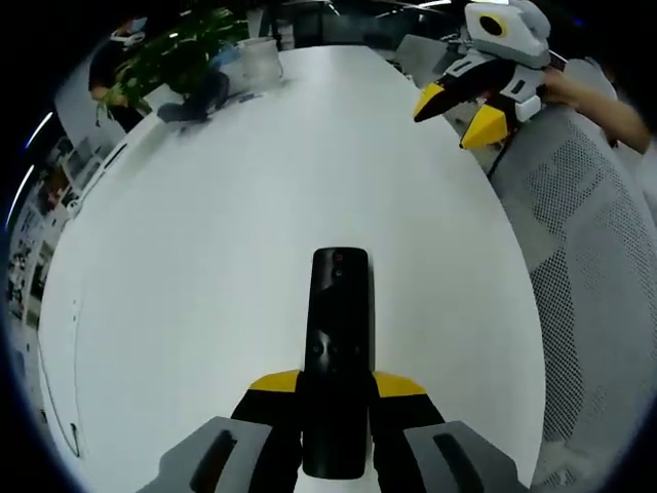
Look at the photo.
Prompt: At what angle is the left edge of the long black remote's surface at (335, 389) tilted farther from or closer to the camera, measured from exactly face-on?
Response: 2° farther

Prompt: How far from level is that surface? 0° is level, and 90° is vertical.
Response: 5°

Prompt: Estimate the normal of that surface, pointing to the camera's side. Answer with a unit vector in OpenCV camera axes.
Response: x=-0.06, y=-0.58, z=-0.81

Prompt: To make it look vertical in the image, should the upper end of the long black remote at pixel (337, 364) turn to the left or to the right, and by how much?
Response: turn it 3° left

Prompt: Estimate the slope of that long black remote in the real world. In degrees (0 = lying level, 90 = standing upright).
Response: 4°

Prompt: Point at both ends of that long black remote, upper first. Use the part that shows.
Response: (343, 247) and (330, 478)

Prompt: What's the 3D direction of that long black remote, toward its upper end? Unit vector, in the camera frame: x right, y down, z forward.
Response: x=0.08, y=-0.82, z=0.56

